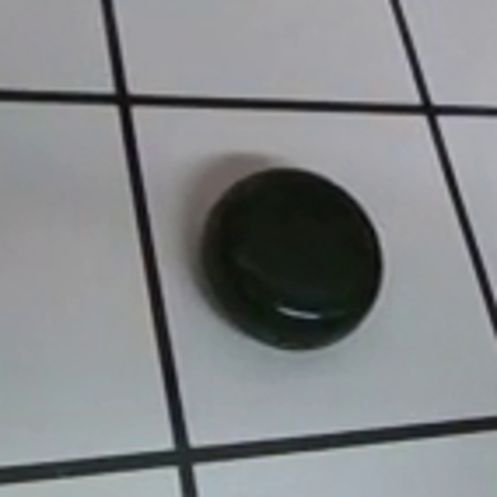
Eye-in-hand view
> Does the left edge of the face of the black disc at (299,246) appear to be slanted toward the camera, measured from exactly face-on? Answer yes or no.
Yes
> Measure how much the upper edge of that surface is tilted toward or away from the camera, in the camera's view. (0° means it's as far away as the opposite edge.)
29° away from the camera
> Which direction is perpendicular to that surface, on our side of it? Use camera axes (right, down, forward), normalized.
(0.34, -0.45, -0.82)
